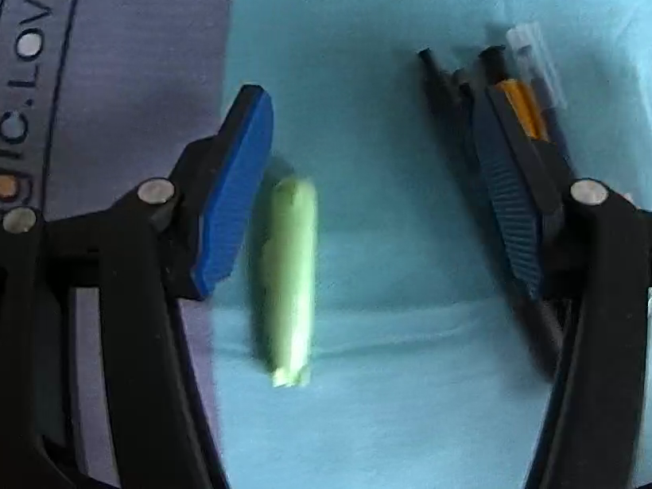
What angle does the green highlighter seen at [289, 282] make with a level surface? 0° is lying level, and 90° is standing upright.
1 degree
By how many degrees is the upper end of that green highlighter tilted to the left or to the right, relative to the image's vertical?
to the right by 1 degree
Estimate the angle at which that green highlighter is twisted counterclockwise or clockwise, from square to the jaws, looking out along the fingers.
clockwise by 1 degree
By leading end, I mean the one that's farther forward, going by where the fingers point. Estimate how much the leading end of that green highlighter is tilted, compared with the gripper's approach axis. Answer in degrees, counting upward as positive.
47
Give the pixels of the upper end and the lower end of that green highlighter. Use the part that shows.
[293, 174] and [288, 387]
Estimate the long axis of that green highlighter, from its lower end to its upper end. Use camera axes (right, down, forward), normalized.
x=0.04, y=-1.00, z=-0.07
